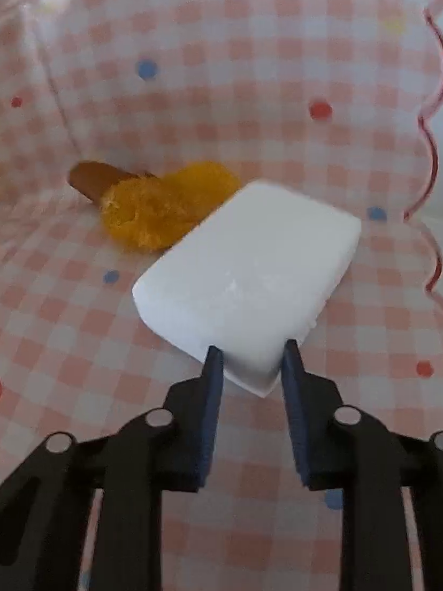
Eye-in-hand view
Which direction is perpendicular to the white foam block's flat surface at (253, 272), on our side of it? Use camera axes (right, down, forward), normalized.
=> (-0.03, -0.61, -0.79)
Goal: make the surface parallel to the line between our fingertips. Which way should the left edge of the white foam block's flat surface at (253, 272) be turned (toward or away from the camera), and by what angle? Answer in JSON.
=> {"turn": "away", "degrees": 2}
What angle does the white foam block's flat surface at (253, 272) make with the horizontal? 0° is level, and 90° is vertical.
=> 5°.
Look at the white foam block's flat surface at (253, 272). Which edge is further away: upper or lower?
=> Upper.
